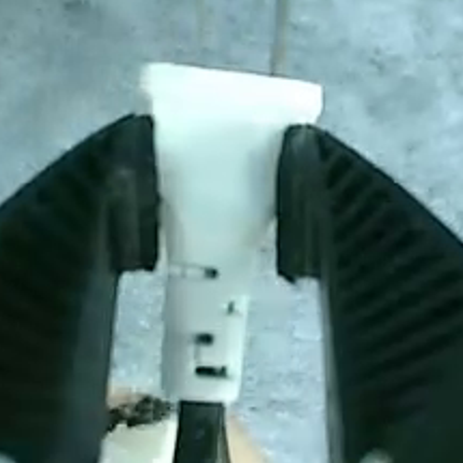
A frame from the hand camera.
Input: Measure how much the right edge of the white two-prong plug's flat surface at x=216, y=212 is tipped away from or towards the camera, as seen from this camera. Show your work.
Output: Normal (right, down, forward): x=0.02, y=0.18, z=-0.98
Result: 0 degrees
